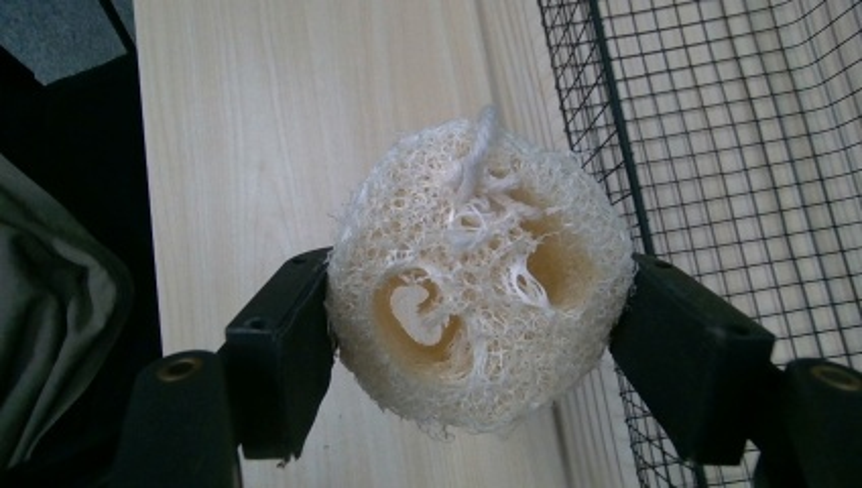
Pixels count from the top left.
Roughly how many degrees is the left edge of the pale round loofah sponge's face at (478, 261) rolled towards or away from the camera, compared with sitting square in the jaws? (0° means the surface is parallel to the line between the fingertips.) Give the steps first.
Normal (right, down, forward): x=0.06, y=0.08, z=-1.00
Line between the fingertips: x=1.00, y=0.01, z=0.01
Result: Towards by 3 deg
